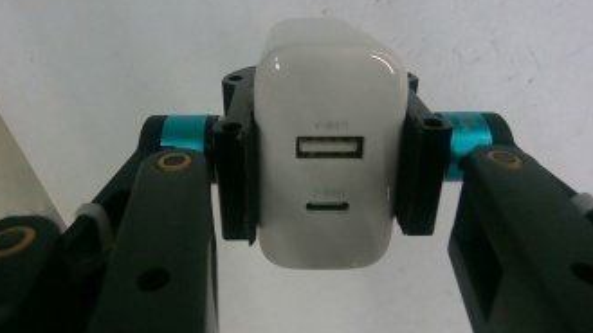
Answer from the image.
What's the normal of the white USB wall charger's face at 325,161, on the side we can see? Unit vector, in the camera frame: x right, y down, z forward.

(0.04, 0.45, -0.89)

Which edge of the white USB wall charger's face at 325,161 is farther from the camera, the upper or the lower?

lower

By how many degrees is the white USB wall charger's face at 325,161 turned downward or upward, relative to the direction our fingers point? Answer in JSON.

{"direction": "down", "degrees": 2}

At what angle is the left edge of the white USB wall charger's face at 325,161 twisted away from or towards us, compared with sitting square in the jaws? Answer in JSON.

{"direction": "none", "degrees": 0}

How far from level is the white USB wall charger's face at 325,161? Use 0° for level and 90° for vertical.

18 degrees

